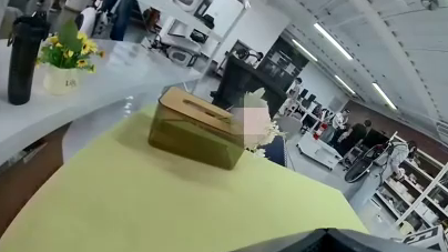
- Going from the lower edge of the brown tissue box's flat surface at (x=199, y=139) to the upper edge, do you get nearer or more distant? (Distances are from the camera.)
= Nearer.
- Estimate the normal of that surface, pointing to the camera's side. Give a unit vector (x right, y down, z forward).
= (0.03, 0.46, -0.89)
